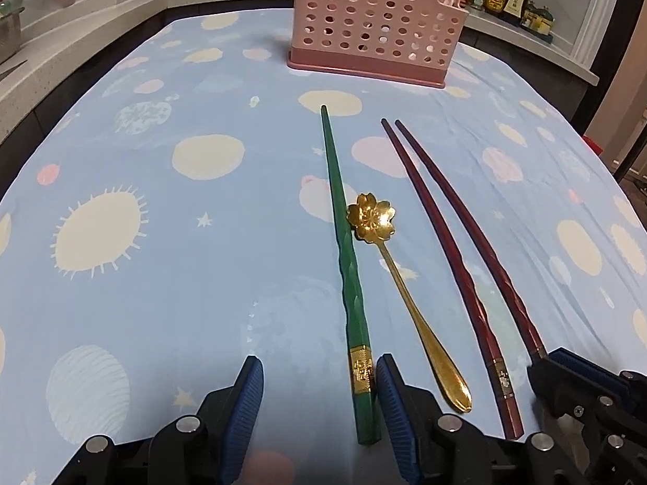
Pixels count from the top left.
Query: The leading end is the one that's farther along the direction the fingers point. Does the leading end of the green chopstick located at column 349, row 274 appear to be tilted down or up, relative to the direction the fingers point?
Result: up
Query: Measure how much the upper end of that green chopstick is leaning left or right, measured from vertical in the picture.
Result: left by 8°
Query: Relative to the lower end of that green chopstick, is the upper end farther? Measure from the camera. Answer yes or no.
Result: yes
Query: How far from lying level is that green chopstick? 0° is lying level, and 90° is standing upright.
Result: 1°
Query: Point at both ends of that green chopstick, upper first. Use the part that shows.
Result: column 323, row 105 and column 369, row 444
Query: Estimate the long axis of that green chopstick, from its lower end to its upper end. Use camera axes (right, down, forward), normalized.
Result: [-0.07, -0.78, 0.62]
